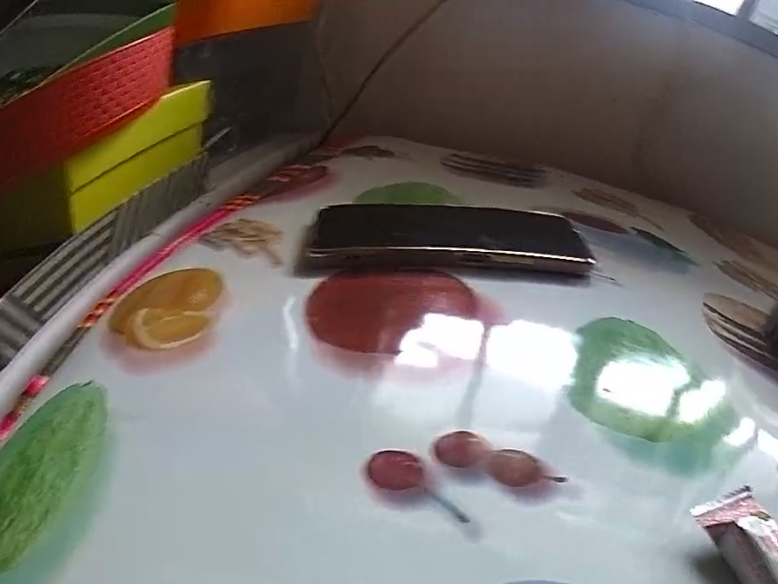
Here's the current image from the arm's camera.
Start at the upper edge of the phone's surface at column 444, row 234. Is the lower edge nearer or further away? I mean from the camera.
Nearer

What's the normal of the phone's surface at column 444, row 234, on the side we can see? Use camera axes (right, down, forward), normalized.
(0.04, -0.85, -0.52)

